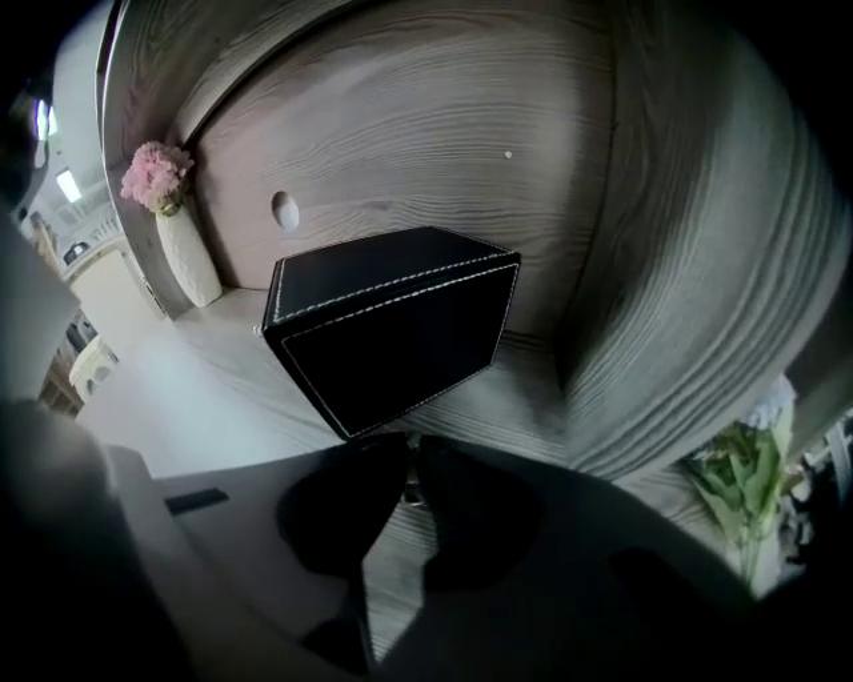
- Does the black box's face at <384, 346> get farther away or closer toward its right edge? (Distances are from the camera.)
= Farther away.
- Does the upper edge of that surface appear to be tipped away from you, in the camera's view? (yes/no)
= No.
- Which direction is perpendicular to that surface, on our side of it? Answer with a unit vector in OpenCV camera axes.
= [0.53, 0.53, -0.66]
